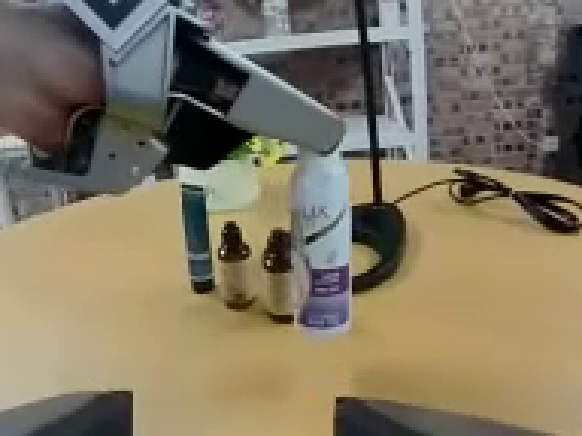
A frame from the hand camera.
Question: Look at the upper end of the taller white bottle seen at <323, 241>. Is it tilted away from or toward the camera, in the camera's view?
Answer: toward

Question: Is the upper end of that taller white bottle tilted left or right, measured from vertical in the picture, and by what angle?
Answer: 3 deg left

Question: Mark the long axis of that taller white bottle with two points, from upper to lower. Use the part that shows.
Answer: <317, 151> and <328, 334>

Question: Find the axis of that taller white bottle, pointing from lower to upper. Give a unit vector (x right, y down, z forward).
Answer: (-0.07, -0.97, -0.23)

